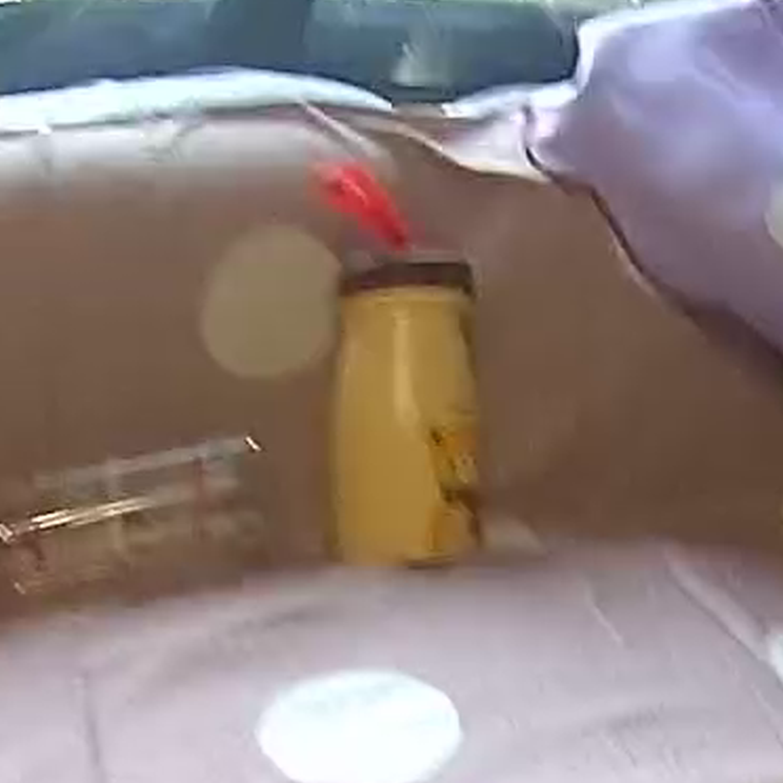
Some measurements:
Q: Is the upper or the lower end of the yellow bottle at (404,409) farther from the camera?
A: upper
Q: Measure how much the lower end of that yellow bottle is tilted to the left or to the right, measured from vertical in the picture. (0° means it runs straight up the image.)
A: left by 2 degrees
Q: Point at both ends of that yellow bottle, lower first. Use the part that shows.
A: (400,564) and (413,255)
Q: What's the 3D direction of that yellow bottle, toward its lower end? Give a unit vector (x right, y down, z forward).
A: (-0.01, 0.97, -0.26)
